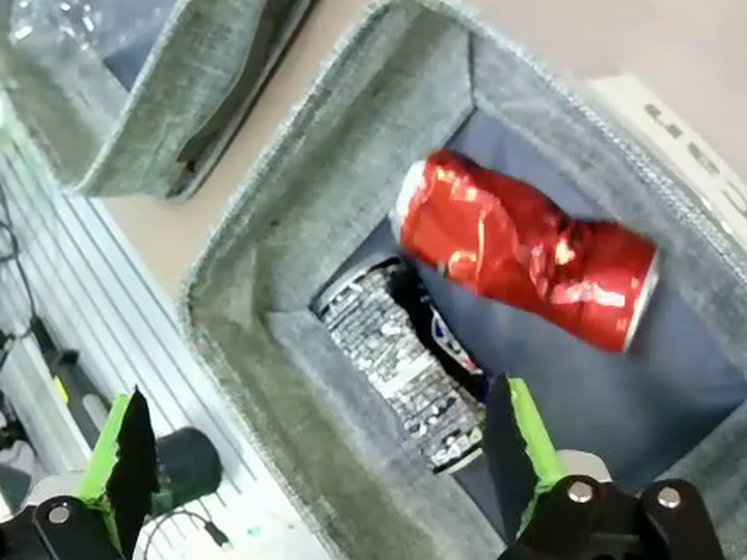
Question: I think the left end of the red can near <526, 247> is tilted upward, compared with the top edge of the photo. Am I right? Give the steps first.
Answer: Ends: left <403, 186>; right <646, 311>
Result: Yes.

